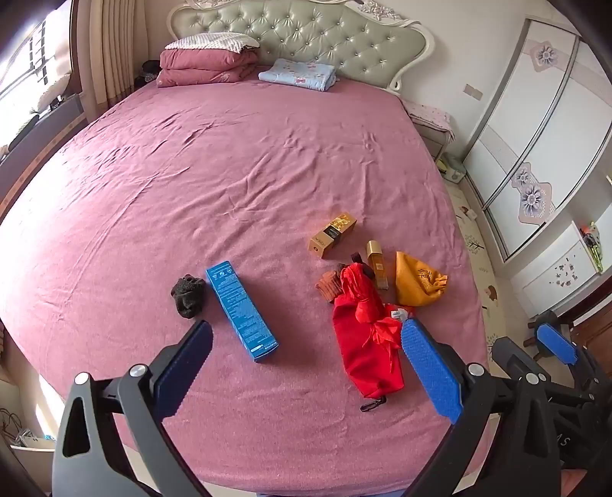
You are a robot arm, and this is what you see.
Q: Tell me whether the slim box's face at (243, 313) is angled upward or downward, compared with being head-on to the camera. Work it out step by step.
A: Normal (right, down, forward): x=0.18, y=-0.58, z=-0.80
Result: Up
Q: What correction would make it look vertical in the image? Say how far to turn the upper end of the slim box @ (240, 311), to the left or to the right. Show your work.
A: Ends: upper (216, 264); lower (267, 356)
Result: Turn it 29 deg right
